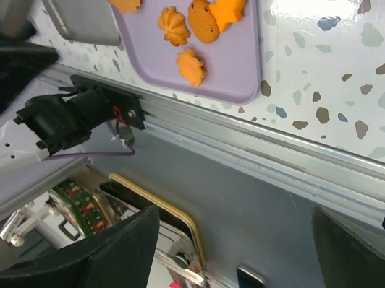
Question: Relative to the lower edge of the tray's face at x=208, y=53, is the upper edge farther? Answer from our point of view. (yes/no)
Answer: no

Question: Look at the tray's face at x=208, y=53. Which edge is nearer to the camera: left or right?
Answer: right

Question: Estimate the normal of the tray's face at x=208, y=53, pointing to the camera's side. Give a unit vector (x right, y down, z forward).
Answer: (-0.65, 0.53, -0.54)

